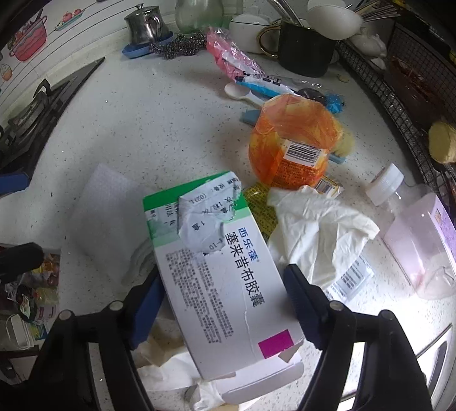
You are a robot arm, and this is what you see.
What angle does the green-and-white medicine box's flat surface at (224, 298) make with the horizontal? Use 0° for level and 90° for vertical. 6 deg
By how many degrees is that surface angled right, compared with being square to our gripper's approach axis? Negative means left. 3
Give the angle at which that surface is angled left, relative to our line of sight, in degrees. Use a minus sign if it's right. -1
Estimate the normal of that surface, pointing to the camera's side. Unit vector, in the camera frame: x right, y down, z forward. [0.04, -0.44, -0.90]
